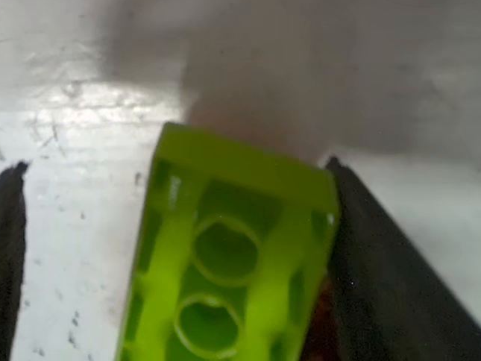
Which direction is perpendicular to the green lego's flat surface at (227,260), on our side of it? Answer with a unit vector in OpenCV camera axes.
(-0.16, 0.62, -0.77)

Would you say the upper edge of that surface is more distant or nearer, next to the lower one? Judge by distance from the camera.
Nearer

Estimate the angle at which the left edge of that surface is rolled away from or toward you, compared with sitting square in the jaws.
Away by 16°

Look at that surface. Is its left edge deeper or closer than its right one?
Deeper

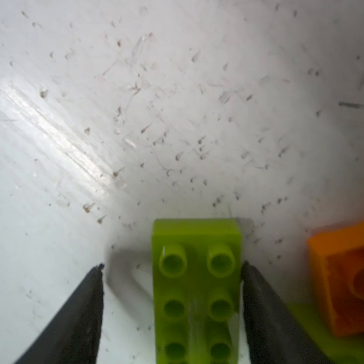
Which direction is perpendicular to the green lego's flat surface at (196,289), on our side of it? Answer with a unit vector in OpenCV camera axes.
(0.02, 0.29, -0.96)

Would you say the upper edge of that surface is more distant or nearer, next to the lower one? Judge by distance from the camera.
Nearer

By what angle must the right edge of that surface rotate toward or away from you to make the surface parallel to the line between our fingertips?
Turn it away from me by 1°

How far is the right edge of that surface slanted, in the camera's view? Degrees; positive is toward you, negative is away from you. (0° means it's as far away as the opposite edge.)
-4

